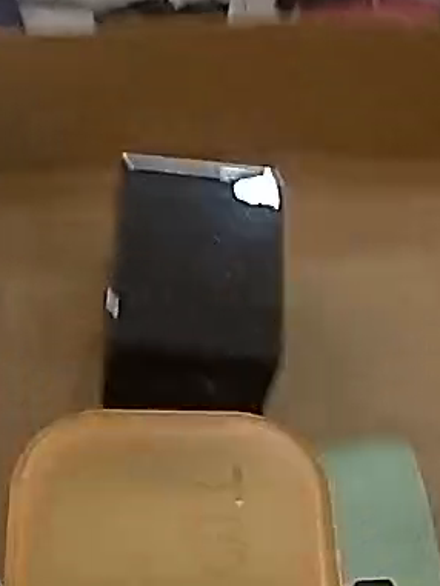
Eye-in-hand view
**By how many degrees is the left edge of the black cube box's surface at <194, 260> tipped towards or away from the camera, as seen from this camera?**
6° towards the camera

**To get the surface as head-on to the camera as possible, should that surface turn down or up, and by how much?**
turn it 35° down

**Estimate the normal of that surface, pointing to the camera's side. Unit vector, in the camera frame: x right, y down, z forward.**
[0.11, -0.54, -0.83]

